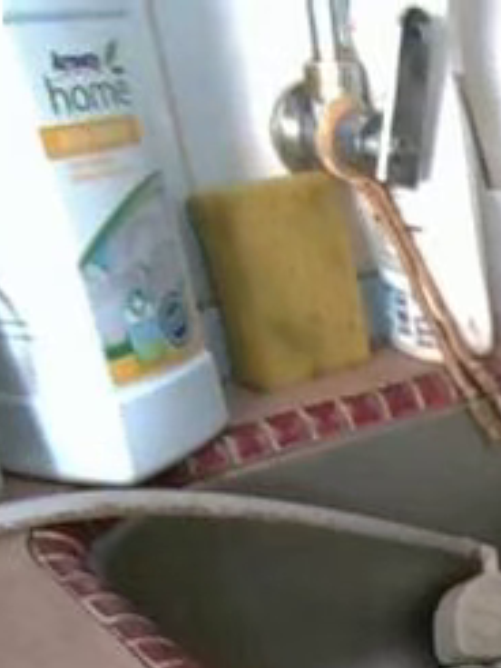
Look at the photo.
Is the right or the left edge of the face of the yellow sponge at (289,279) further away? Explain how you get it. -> Normal (right, down, forward): x=0.44, y=0.09, z=-0.89
Result: The right edge.
